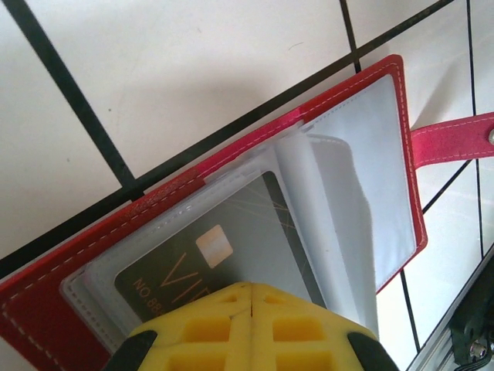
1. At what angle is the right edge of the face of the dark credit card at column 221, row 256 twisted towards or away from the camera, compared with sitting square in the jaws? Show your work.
Normal (right, down, forward): [0.54, 0.14, -0.83]
Line between the fingertips: [1.00, 0.00, 0.00]
Result: 33 degrees away
